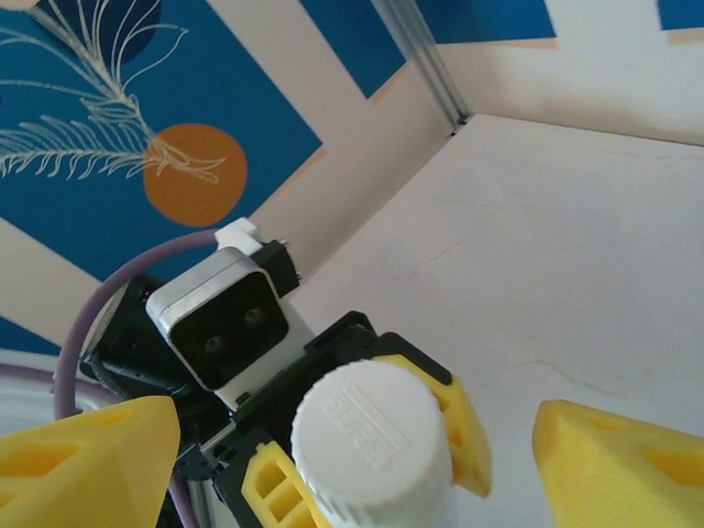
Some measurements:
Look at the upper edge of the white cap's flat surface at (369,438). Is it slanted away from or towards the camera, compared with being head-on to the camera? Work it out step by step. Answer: Normal (right, down, forward): (-0.15, -0.73, -0.67)
Result: away from the camera
